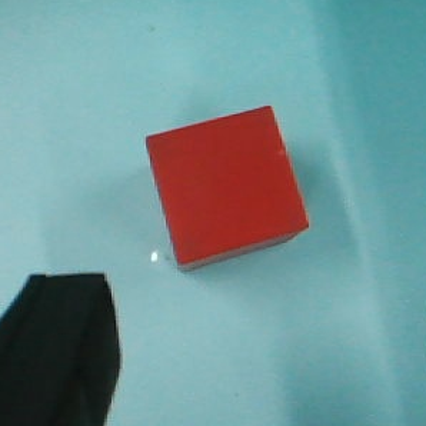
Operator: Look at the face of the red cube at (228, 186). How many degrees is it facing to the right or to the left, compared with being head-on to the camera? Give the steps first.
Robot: Normal (right, down, forward): x=0.04, y=-0.17, z=-0.98
Result: 3° right
